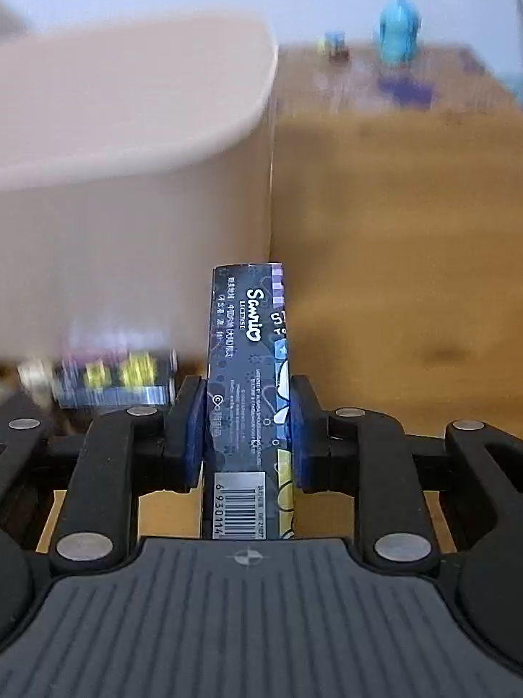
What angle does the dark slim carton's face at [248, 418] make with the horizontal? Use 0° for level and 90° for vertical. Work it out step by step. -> Normal (right, down, forward): x=-0.02, y=-0.58, z=-0.81
Up: x=-0.07, y=-0.65, z=-0.76
Result: 5°
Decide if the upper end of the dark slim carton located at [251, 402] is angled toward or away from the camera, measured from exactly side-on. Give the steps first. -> Ends: upper [253, 263]; lower [249, 540]
Axis, lower to upper (right, down, forward): x=0.00, y=-0.81, z=0.58
Result: Away
